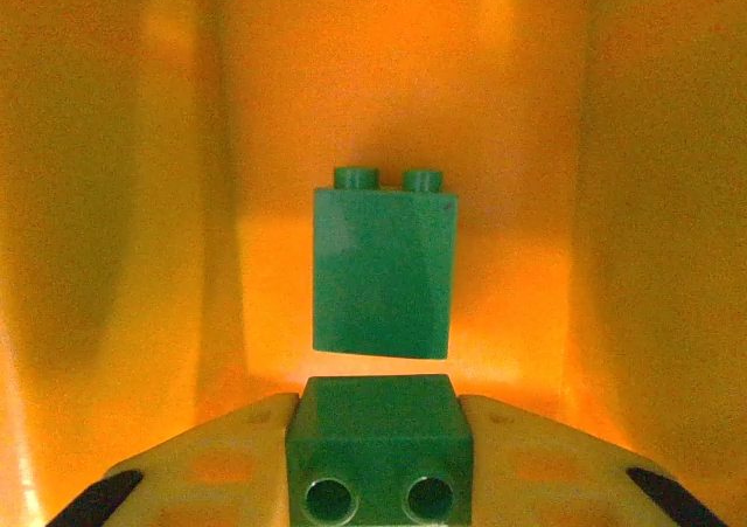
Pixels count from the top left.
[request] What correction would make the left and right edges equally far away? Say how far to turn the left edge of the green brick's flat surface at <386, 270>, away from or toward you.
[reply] turn it toward me by 2°
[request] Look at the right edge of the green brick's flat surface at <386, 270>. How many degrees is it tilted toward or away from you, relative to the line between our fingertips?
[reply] toward by 2°
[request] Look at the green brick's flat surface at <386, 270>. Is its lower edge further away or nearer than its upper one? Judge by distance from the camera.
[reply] further away
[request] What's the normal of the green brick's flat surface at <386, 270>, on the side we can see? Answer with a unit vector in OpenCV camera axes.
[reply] x=-0.05, y=0.18, z=-0.98
